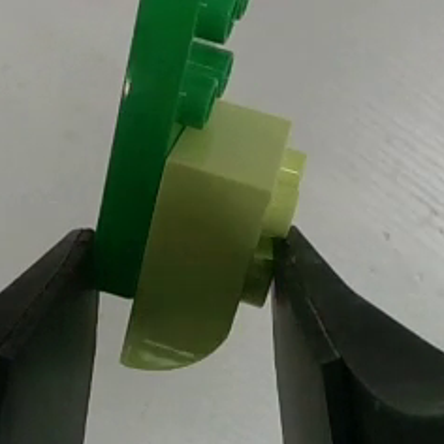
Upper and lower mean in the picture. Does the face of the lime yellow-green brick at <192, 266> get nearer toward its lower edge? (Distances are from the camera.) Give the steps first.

Normal (right, down, forward): [-0.13, 0.43, -0.89]
Result: no

